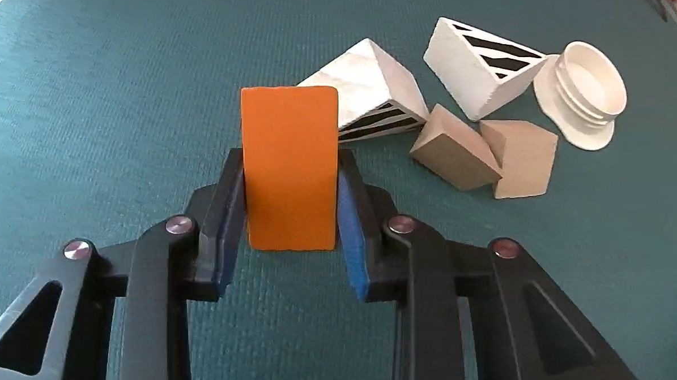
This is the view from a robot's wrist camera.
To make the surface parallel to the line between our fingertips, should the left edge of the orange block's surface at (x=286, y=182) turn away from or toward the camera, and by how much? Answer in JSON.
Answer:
{"turn": "toward", "degrees": 1}
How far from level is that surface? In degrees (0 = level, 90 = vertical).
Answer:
45°
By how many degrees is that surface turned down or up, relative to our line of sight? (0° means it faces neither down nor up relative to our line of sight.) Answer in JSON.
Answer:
{"direction": "down", "degrees": 25}
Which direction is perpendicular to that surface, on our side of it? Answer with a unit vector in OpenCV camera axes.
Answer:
(0.11, 0.44, -0.89)
